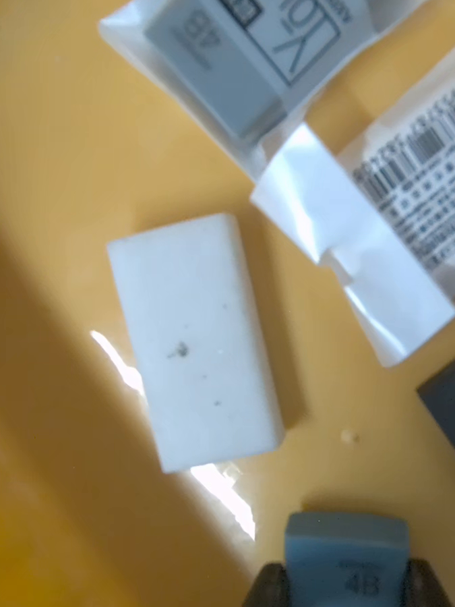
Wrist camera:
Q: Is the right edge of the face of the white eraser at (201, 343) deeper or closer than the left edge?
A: Closer
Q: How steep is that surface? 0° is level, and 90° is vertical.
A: 6°
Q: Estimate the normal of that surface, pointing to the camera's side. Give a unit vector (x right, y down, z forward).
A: x=-0.19, y=0.05, z=-0.98
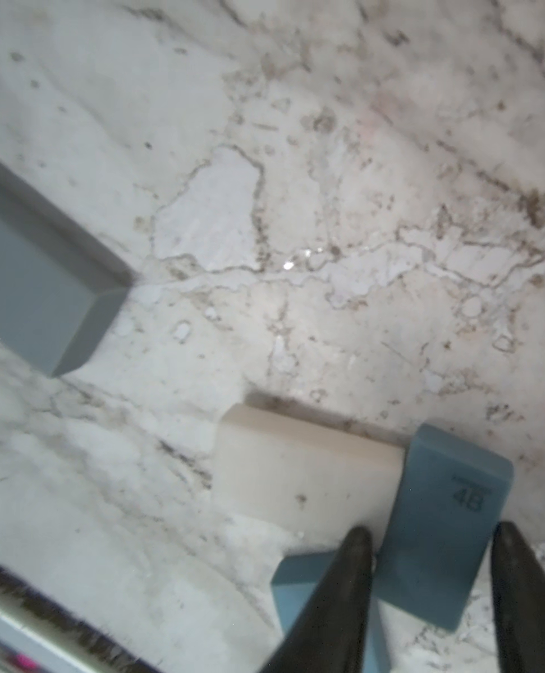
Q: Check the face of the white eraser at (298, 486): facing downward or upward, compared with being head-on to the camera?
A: Down
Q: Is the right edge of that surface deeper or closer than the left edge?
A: Closer
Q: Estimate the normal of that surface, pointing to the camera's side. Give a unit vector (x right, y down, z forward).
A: x=-0.40, y=0.27, z=-0.88
